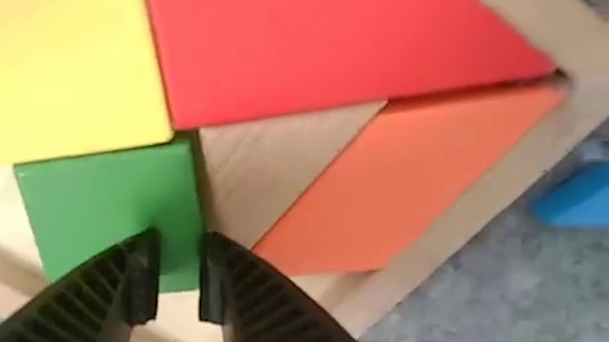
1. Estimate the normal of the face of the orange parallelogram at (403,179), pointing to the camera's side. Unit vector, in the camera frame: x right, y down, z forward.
(0.08, 0.49, -0.87)
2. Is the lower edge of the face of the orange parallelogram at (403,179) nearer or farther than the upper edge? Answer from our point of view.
farther
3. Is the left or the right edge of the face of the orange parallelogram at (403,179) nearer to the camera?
left
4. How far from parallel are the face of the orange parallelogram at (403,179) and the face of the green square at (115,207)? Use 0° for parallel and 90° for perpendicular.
2°
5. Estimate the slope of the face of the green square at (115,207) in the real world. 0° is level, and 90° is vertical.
4°
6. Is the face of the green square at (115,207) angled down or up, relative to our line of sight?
down
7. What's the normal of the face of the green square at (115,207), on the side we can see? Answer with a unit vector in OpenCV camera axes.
(0.09, 0.46, -0.88)
